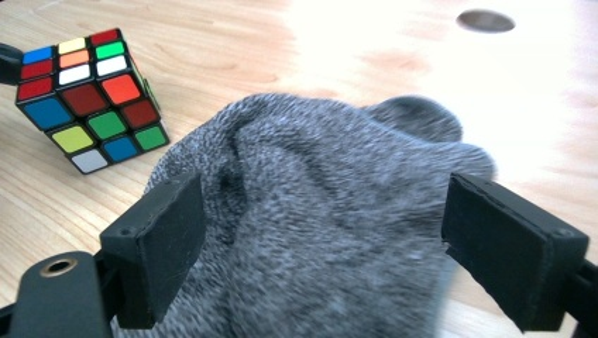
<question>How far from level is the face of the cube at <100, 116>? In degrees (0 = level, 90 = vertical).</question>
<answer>90 deg</answer>
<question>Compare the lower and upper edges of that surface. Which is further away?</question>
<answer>the lower edge</answer>
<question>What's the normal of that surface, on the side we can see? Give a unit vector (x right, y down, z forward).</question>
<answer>x=0.46, y=0.66, z=-0.59</answer>
